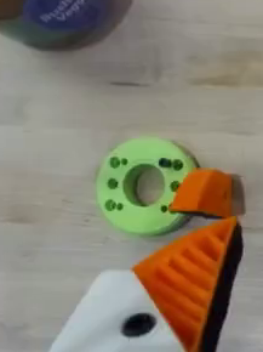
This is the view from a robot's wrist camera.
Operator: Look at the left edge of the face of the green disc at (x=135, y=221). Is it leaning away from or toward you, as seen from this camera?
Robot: away from me
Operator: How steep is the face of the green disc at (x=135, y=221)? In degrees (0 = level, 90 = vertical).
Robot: 1 deg
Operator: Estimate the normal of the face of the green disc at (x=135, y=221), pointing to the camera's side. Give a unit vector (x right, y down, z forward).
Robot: (-0.48, -0.15, -0.87)
